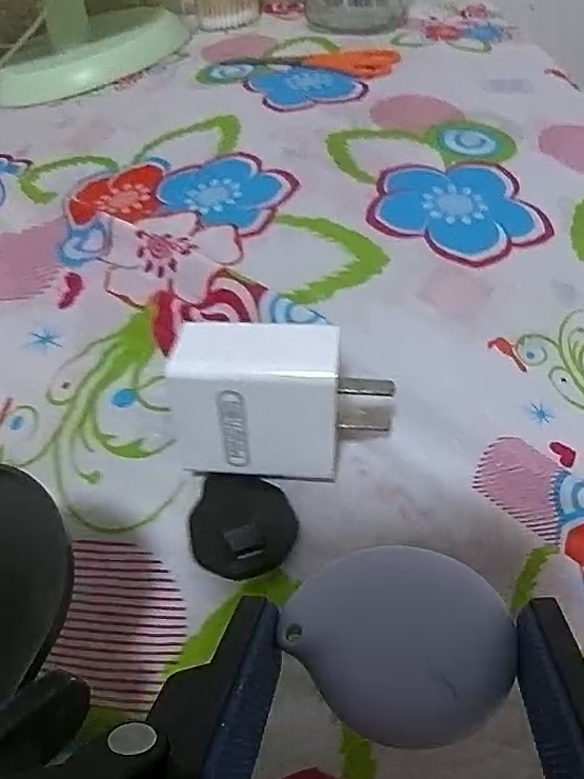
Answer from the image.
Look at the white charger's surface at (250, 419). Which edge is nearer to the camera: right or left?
the right edge
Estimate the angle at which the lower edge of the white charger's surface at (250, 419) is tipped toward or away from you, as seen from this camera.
away from me by 42°
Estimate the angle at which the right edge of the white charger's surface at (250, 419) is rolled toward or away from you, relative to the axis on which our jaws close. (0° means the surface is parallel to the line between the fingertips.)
away from me by 1°
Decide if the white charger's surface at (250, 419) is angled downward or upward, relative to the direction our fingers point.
downward
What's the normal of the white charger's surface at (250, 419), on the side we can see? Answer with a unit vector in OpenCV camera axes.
[-0.10, 0.63, -0.77]
